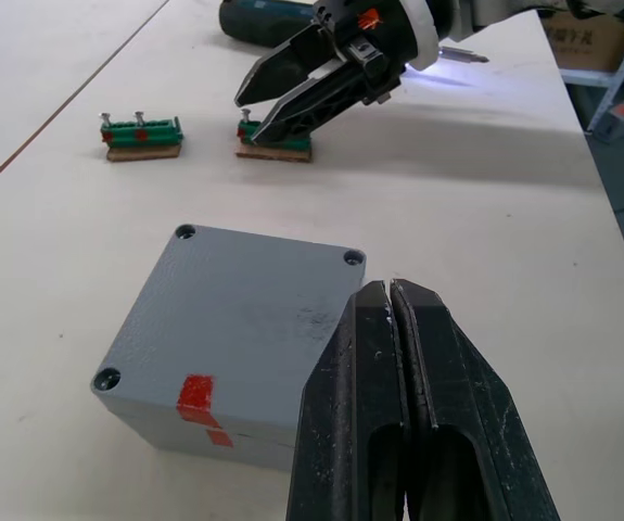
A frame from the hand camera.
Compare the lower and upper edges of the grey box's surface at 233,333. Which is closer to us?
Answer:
The lower edge.
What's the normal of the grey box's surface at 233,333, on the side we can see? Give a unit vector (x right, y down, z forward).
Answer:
(-0.01, -0.64, -0.77)
